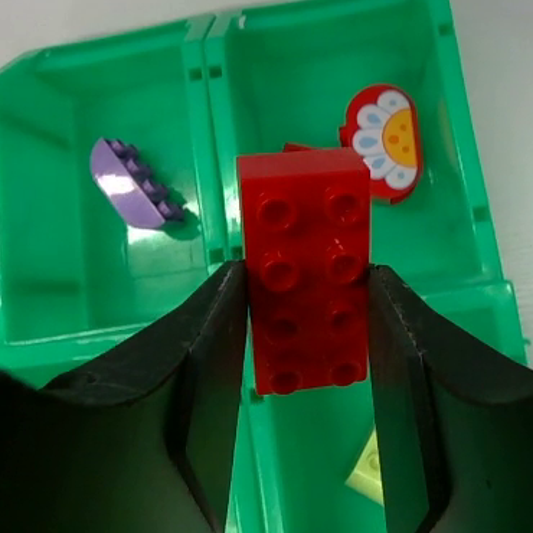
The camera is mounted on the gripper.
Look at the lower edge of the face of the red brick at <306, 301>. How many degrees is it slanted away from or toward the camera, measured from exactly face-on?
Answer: Away from the camera by 30 degrees.
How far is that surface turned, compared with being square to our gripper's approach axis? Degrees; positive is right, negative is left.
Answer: 4
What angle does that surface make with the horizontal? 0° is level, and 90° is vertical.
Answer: 30 degrees.
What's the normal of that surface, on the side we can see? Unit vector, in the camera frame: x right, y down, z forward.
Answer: x=-0.01, y=0.45, z=-0.89
